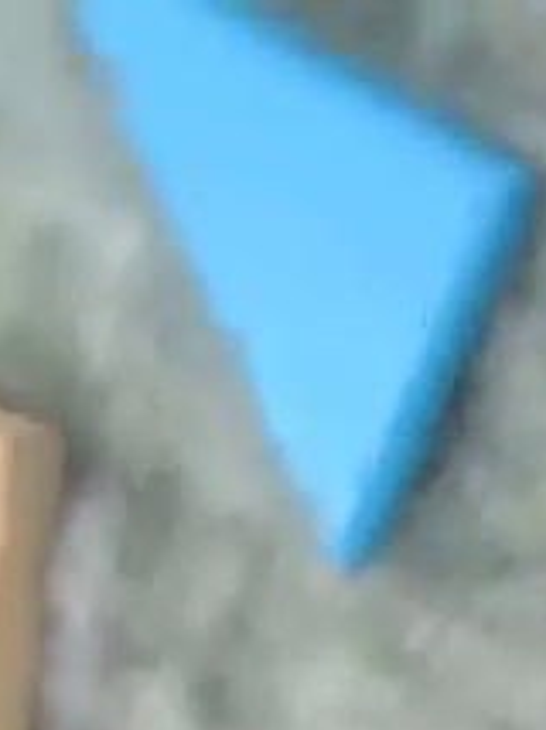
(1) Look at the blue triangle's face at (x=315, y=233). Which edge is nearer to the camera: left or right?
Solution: the right edge
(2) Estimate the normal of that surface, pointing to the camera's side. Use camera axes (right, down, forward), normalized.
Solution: (-0.39, 0.13, -0.91)
